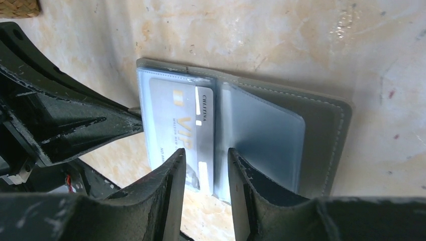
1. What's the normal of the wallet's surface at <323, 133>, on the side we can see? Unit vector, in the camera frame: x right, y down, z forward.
[-0.57, 0.33, -0.76]
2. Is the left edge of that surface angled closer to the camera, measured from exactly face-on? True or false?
false
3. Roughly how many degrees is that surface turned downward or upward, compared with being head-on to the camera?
down by 22 deg
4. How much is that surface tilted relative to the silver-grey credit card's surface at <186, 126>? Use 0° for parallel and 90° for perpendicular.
4 deg
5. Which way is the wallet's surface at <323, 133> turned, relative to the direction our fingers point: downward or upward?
up
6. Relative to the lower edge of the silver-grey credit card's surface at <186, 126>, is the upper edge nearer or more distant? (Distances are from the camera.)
nearer
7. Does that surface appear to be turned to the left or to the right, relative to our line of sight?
left
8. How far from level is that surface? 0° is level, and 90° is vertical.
7 deg
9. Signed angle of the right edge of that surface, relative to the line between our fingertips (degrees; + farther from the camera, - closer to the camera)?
-31
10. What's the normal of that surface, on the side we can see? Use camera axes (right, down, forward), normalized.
[-0.51, 0.33, -0.80]
